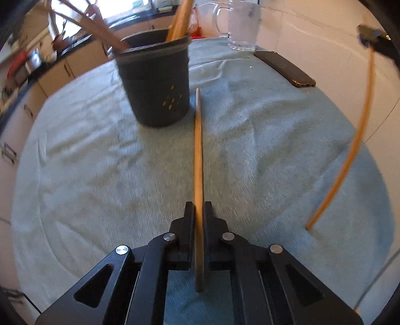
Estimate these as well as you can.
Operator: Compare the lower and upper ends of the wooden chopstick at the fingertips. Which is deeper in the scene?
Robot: Upper
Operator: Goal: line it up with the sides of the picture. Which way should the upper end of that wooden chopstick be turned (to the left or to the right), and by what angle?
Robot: 0°
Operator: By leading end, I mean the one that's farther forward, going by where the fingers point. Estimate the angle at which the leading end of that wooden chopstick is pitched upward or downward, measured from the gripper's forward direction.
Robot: Up by 45°
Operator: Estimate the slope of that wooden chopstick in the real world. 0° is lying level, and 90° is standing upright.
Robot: 2°
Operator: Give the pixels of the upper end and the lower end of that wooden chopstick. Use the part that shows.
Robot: <198, 88> and <199, 292>
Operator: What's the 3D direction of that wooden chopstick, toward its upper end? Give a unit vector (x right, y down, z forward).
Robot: (-0.01, -0.86, 0.52)
